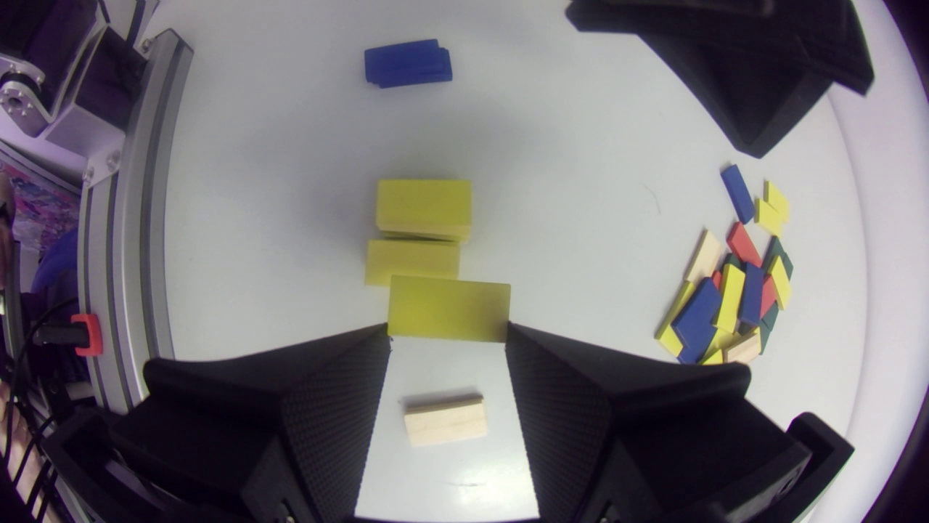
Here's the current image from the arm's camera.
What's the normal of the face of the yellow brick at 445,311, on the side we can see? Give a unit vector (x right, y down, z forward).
[0.09, -0.08, -0.99]
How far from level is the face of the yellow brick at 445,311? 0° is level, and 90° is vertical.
1 degree
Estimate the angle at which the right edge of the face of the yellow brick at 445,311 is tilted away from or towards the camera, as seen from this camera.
away by 2 degrees
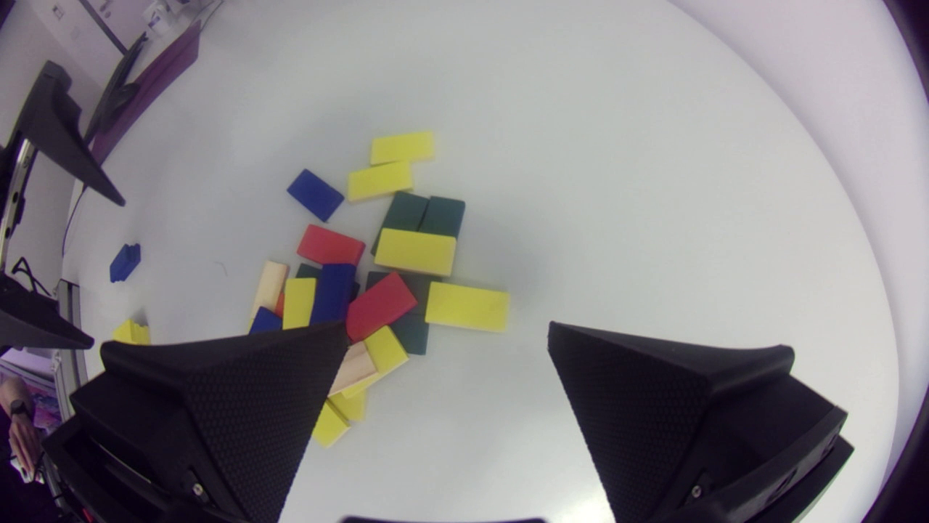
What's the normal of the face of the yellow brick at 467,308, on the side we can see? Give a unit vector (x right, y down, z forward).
[0.01, -0.29, -0.96]
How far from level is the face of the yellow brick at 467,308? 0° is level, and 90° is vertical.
5 degrees
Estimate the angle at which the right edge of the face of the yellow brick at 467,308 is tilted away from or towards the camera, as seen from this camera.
away by 1 degree
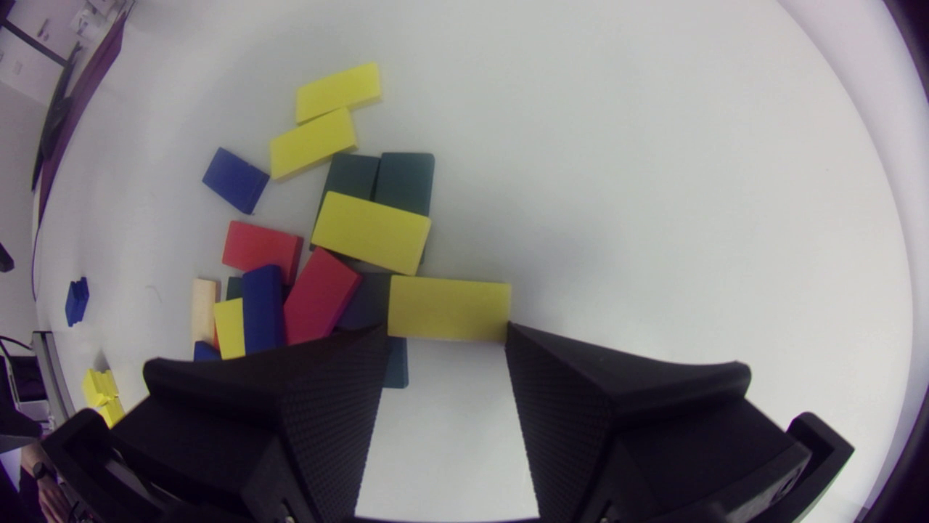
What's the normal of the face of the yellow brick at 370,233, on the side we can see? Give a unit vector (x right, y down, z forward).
[-0.06, -0.07, -1.00]
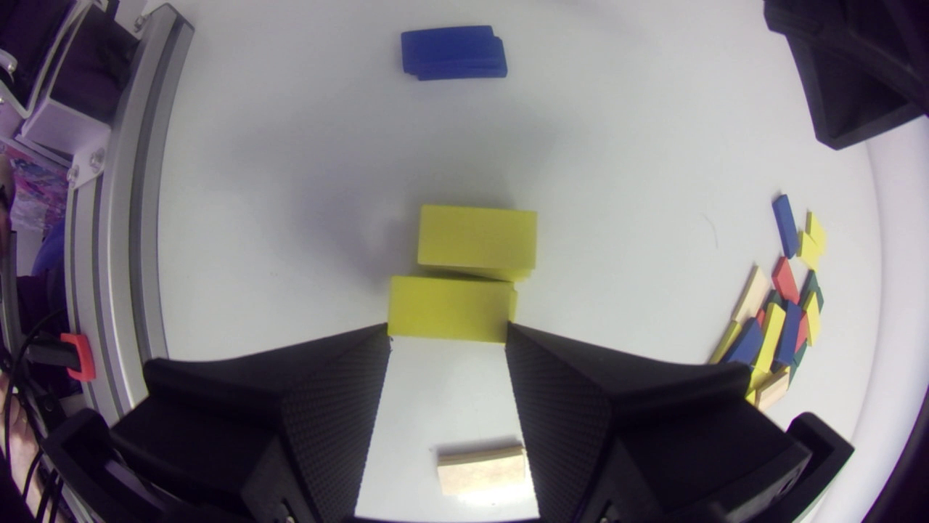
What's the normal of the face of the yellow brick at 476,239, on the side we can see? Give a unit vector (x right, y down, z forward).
[0.06, 0.04, -1.00]
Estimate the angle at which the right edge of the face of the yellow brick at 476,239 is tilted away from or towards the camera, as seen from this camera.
away by 6 degrees
